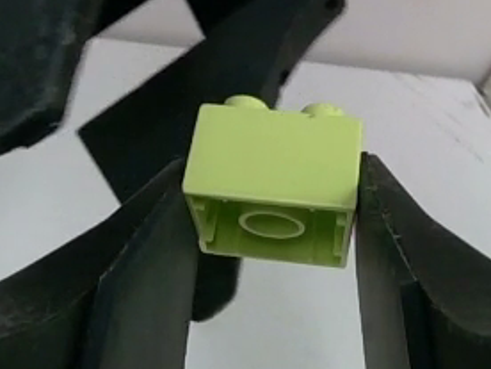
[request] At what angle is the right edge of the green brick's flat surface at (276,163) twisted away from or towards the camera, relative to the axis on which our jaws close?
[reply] Away from the camera by 2°.
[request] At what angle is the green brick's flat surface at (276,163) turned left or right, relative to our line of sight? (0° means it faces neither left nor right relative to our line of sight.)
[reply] Left by 1°.
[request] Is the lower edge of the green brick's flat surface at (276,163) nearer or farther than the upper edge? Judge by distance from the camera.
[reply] Nearer.
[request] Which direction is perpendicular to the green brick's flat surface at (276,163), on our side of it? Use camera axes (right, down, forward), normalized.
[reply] [-0.05, -0.44, -0.90]
